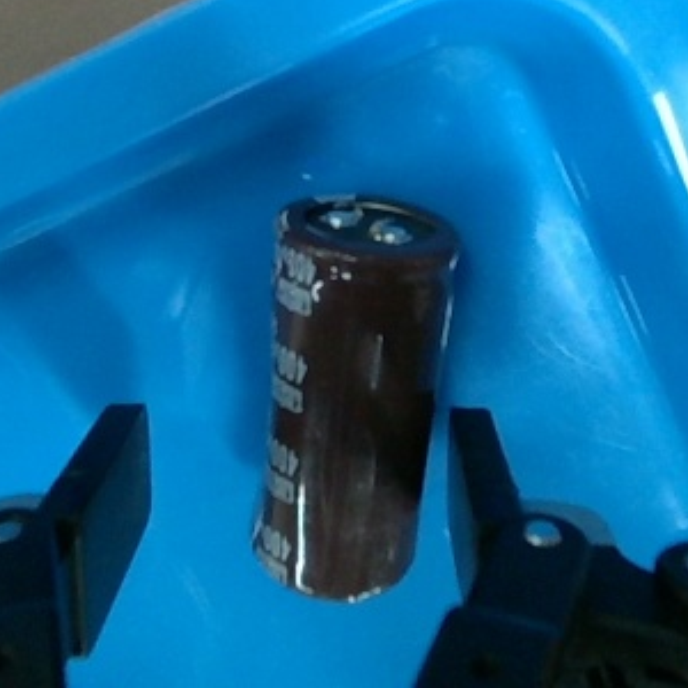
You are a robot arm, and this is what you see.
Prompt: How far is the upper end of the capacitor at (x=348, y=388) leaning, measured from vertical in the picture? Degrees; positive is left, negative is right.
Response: -5

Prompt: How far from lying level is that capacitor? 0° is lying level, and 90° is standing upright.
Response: 1°

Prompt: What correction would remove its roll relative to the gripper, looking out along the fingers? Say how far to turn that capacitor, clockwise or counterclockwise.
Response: turn it counterclockwise by 5°

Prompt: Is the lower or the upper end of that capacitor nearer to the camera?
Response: the upper end

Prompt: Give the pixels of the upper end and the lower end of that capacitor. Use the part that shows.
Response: (x=364, y=197) and (x=331, y=600)

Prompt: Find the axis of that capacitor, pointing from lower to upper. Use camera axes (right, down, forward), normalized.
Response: x=0.07, y=-0.89, z=-0.44

